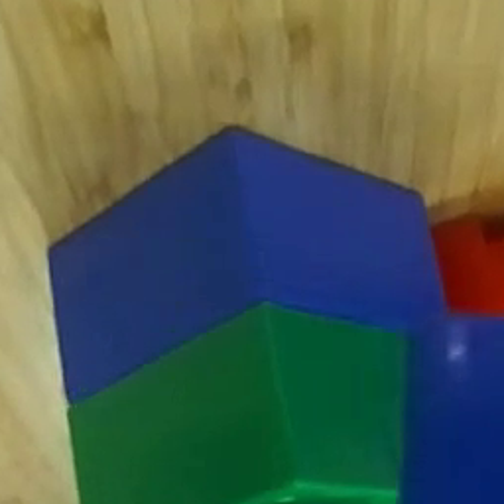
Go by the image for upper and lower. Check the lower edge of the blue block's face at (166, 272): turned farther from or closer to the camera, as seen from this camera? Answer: closer to the camera
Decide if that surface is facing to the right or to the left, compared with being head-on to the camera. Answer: to the left
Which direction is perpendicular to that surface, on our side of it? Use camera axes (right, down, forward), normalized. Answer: (-0.70, -0.18, -0.69)
